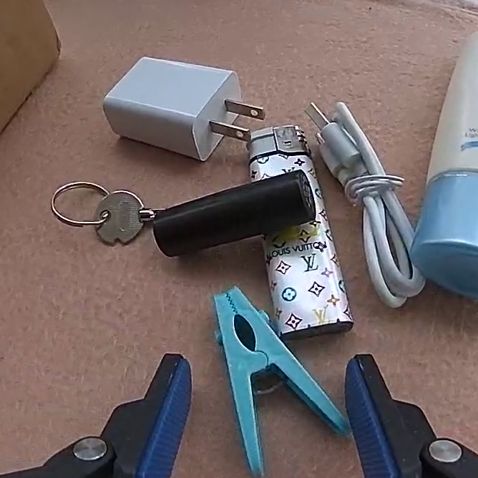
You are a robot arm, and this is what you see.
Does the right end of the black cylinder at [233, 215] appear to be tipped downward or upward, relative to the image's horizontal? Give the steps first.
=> Ends: right [312, 192]; left [155, 240]
Result: upward
